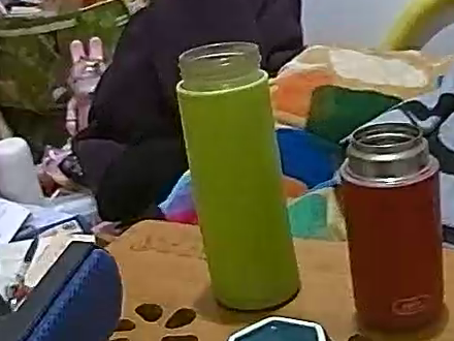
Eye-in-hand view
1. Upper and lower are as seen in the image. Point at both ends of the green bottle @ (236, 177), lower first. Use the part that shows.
(260, 309) and (217, 43)
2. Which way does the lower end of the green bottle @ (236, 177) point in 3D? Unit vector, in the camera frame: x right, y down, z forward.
x=0.15, y=0.92, z=0.36
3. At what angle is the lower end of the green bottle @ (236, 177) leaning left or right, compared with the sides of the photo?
9° right.
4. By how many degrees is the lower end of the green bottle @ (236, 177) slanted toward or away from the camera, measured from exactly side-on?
23° away.
